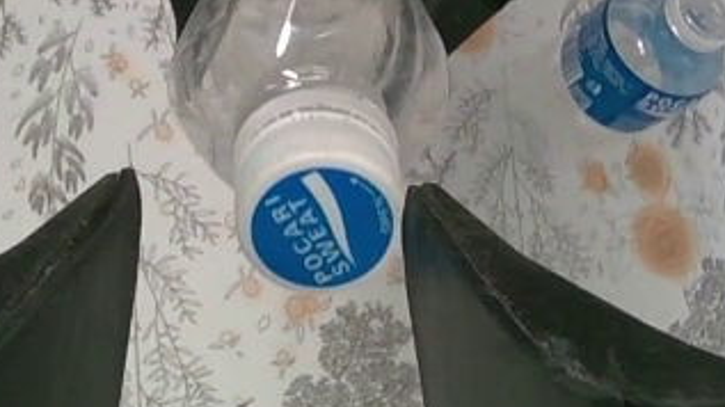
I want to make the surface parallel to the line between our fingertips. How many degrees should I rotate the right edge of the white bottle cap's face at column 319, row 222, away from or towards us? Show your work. Normal (right, down, forward): x=0.12, y=0.50, z=-0.86
Line between the fingertips: x=1.00, y=0.00, z=0.09
Result: turn it towards us by 2°
